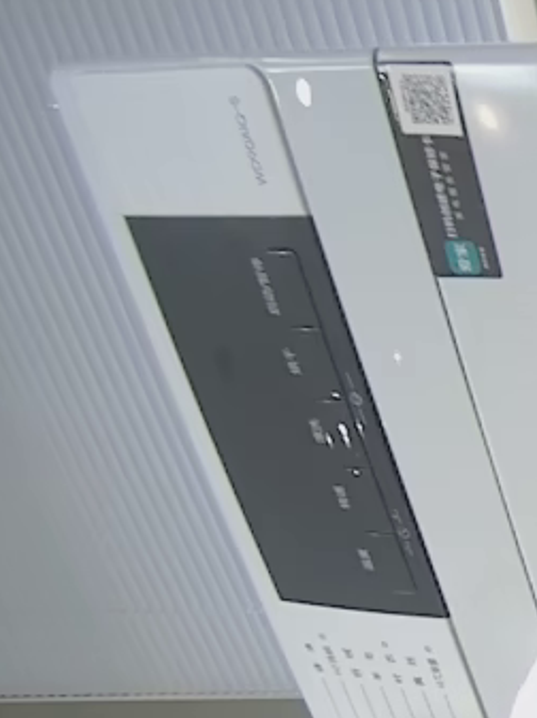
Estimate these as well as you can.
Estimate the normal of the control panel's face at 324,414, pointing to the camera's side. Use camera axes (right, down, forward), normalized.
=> (-0.59, 0.30, -0.75)
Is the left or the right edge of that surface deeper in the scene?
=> The left edge
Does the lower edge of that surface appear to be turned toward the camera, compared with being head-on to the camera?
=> No
